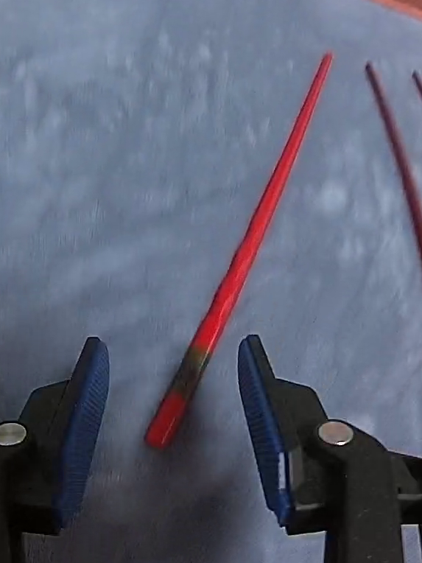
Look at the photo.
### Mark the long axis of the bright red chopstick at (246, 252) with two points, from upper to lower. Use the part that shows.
(329, 52) and (152, 446)

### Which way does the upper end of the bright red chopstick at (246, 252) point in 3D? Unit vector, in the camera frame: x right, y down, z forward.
x=0.40, y=-0.82, z=0.42

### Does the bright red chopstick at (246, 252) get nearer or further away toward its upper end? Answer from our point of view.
further away

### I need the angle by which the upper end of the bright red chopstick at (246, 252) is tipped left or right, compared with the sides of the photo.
right by 24°

